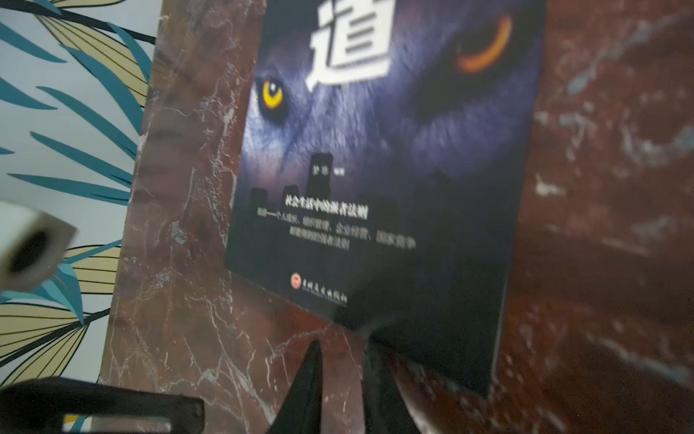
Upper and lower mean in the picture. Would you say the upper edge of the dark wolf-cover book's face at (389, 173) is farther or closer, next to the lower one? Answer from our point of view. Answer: farther
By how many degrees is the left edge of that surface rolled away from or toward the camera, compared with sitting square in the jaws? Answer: away by 35°
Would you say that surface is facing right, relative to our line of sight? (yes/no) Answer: no
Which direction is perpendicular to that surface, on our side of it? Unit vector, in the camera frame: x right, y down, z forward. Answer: (-0.56, -0.08, -0.83)
